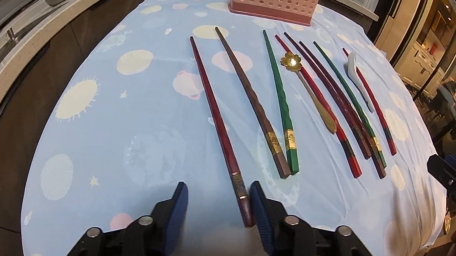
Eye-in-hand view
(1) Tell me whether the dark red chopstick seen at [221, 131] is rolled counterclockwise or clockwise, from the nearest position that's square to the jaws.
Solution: Counterclockwise
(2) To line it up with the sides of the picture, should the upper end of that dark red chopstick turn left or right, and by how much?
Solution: Turn it right by 18 degrees
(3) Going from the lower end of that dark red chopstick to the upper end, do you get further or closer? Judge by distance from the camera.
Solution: Further
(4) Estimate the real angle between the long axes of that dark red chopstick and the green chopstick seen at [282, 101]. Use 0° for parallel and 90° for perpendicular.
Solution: 19 degrees
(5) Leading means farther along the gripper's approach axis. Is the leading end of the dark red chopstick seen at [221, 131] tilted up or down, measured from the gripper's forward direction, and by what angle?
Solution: Up by 45 degrees
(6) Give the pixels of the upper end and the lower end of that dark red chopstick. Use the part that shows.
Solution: [190, 36] and [251, 226]
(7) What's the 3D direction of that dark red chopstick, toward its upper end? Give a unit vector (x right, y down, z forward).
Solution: (-0.28, -0.81, 0.51)
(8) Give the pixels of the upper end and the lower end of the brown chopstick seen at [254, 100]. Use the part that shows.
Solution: [215, 27] and [286, 177]
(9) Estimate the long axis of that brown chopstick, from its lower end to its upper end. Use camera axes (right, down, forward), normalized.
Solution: (-0.25, -0.81, 0.53)
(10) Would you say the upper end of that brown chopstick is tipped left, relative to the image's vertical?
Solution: Yes
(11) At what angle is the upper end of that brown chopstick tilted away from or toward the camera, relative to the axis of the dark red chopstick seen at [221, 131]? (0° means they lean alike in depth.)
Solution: Away from the camera by 2 degrees
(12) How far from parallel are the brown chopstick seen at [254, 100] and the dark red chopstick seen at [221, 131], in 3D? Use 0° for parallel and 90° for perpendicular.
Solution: 2 degrees
